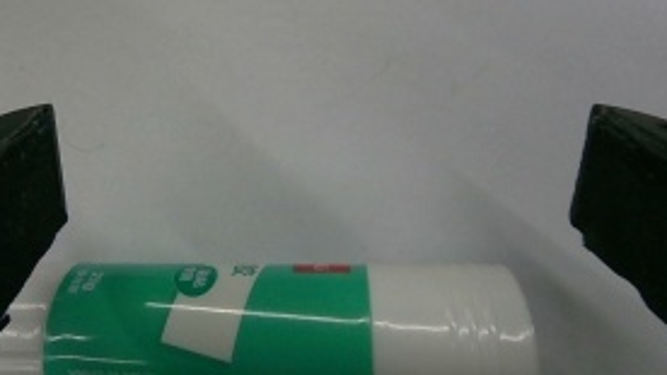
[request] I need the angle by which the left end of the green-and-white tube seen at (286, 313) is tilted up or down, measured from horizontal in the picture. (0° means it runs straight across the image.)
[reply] up by 1 degree
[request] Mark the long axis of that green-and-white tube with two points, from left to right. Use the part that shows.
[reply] (49, 307) and (531, 317)
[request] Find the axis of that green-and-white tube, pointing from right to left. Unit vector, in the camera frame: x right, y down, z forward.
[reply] x=-1.00, y=0.01, z=-0.03
